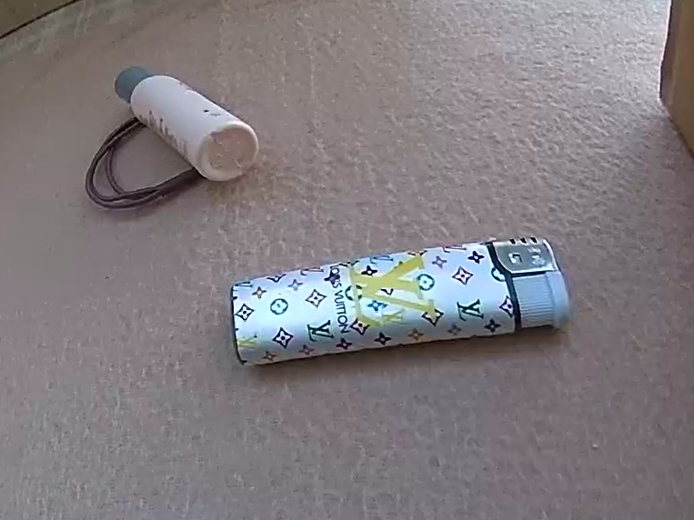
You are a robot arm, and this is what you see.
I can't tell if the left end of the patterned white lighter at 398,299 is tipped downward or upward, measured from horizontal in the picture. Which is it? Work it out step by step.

Ends: left 230,328; right 565,280
Result: down

